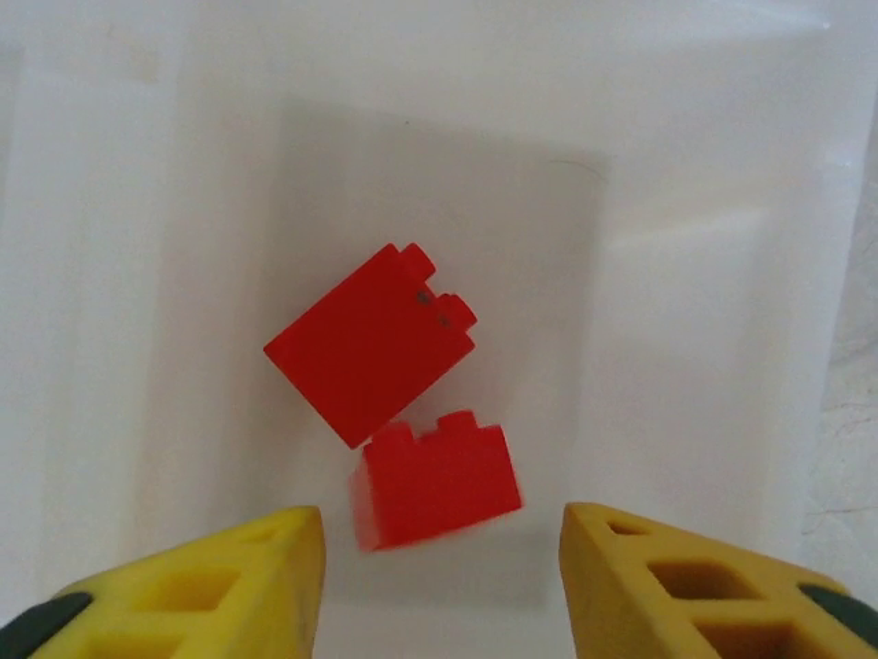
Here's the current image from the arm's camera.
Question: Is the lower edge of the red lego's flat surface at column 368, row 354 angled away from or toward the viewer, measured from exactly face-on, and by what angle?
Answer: 6° away

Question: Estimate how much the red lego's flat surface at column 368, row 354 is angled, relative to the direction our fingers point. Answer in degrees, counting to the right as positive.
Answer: 10

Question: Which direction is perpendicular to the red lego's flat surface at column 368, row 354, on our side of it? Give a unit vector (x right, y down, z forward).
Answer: [0.16, 0.06, -0.99]

